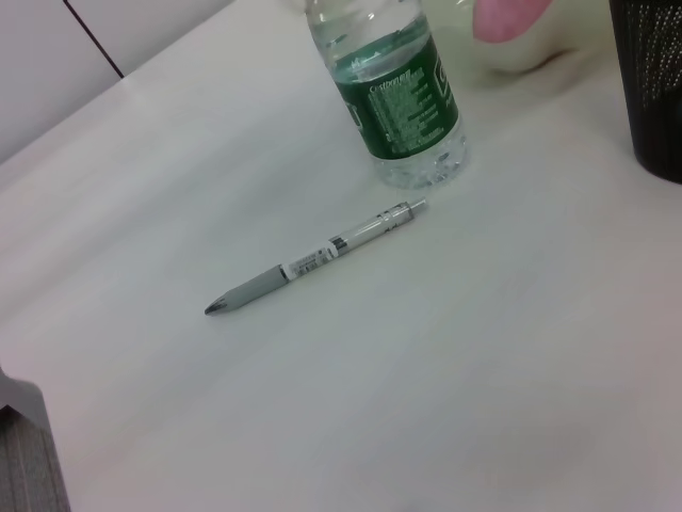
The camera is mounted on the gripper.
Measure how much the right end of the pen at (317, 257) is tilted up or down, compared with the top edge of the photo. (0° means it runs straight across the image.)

Up by 27 degrees.

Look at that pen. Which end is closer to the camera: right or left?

The right end.

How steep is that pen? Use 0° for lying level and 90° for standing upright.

0 degrees.

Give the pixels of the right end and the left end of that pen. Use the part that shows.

(426, 201) and (205, 314)

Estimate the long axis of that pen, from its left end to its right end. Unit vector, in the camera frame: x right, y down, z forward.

x=0.89, y=-0.45, z=-0.11

